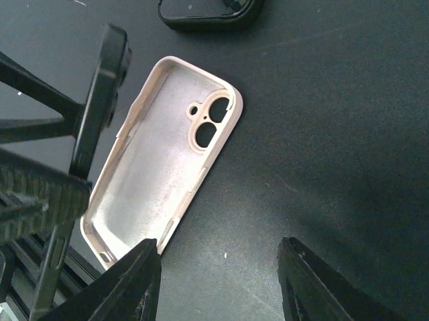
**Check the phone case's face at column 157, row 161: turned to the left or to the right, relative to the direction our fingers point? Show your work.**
Normal (right, down, forward): (-0.51, -0.11, -0.85)
Fingers: (0.01, -0.43, 0.90)
Result: Left

